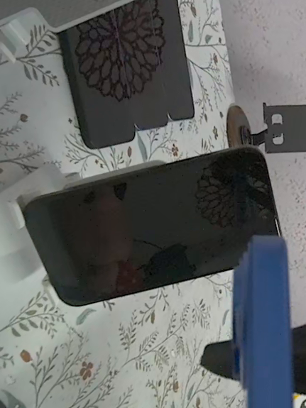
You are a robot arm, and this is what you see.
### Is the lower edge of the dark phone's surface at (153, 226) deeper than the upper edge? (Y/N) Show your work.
Normal (right, down, forward): (-0.14, 0.37, -0.92)
Result: Y

